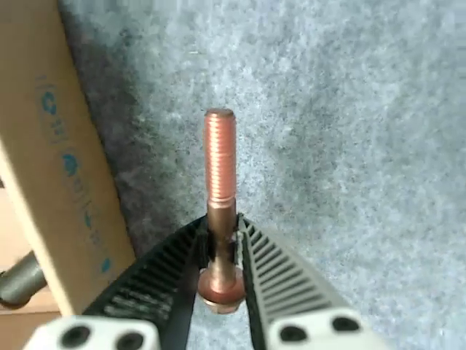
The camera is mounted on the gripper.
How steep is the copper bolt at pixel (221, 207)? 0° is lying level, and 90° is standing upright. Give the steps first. Ends: lower (221, 313); upper (220, 109)
Axis, upper to lower (right, down, forward): [-0.01, 0.89, 0.46]
Up: [-0.11, 0.38, -0.92]
Result: 4°
